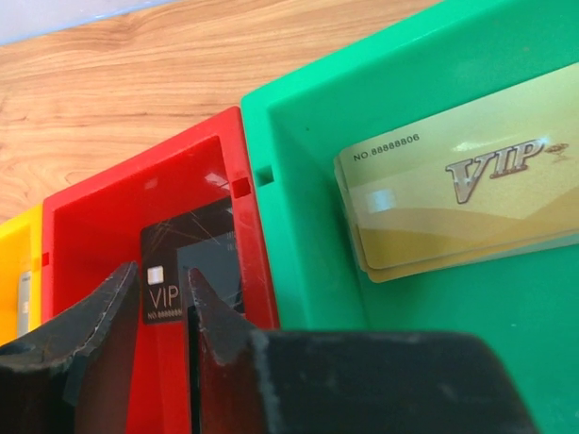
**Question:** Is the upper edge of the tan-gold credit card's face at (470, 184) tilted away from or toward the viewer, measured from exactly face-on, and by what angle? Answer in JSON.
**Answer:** {"direction": "away", "degrees": 16}

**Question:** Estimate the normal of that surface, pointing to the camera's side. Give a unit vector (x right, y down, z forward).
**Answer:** x=-0.36, y=-0.21, z=-0.91

